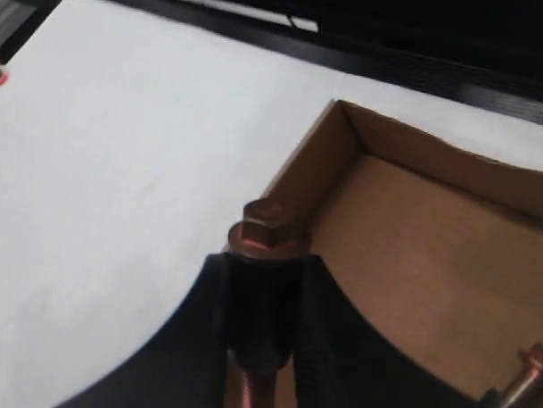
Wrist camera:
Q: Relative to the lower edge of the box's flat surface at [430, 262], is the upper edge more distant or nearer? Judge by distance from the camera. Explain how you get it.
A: Normal (right, down, forward): x=-0.39, y=-0.41, z=-0.82
Result: more distant
